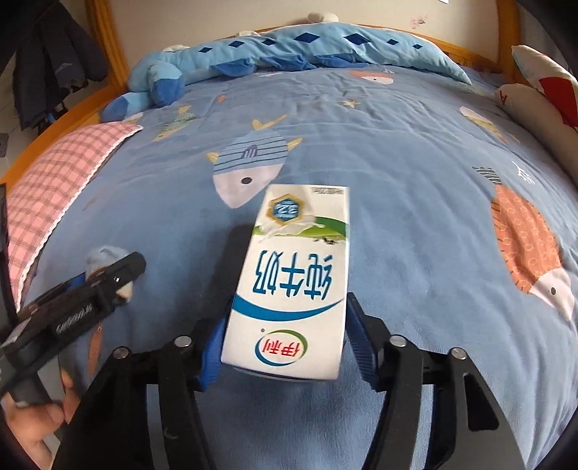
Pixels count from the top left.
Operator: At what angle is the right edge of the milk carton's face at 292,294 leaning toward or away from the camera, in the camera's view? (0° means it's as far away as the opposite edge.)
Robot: 6 degrees toward the camera
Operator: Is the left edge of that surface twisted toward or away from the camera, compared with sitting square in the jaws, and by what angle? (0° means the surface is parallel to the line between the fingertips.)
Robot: 7 degrees away from the camera
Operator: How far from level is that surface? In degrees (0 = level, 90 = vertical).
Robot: 1 degree
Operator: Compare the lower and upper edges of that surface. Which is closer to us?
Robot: the lower edge
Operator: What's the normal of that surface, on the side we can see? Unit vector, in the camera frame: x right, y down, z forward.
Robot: (-0.10, -0.62, -0.78)
